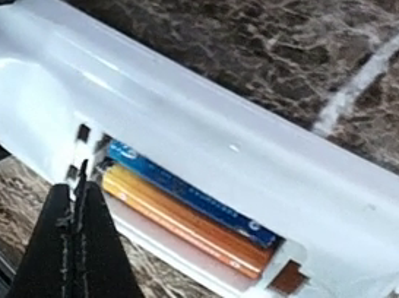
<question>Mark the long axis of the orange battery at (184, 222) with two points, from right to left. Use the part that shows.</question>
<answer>(265, 267) and (105, 174)</answer>
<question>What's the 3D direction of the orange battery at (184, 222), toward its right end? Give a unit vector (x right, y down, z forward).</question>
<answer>x=0.86, y=0.49, z=-0.13</answer>
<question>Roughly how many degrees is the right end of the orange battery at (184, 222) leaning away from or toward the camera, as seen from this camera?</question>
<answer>5 deg toward</answer>
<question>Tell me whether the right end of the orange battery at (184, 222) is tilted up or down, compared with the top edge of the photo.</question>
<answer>down</answer>
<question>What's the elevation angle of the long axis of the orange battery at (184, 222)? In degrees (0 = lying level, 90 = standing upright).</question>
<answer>0 deg</answer>
